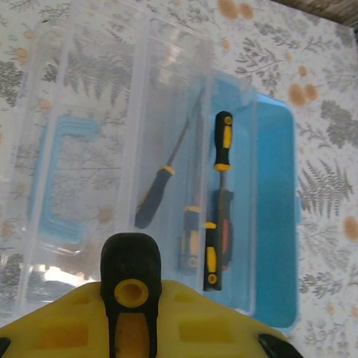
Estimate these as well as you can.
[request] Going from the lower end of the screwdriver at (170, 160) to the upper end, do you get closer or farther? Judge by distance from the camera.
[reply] farther
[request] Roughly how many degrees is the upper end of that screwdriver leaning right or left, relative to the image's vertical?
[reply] 25° right
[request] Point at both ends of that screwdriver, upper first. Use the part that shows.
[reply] (204, 88) and (139, 228)
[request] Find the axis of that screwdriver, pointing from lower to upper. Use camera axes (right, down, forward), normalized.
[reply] x=0.32, y=-0.75, z=0.57
